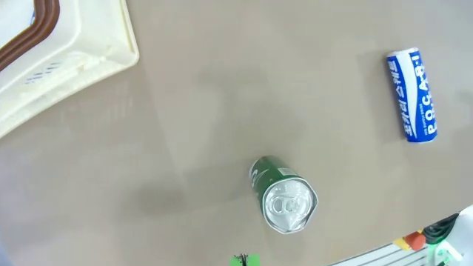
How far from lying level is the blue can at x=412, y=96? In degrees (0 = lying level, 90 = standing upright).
1°.

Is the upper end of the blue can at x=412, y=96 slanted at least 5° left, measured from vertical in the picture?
Yes.

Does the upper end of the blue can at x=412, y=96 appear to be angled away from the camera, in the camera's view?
No.

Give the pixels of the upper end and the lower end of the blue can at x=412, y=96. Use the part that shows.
x=400, y=50 and x=421, y=142

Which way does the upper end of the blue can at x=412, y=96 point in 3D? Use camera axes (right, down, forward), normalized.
[-0.35, -0.93, -0.12]

